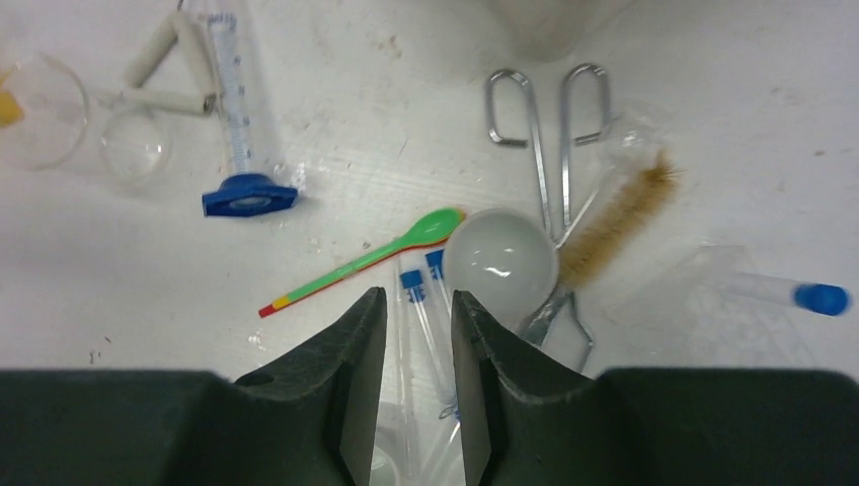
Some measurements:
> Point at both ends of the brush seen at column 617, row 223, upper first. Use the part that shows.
column 679, row 159 and column 561, row 280
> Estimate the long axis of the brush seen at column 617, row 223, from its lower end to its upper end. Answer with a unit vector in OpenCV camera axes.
x=0.71, y=-0.70, z=0.05
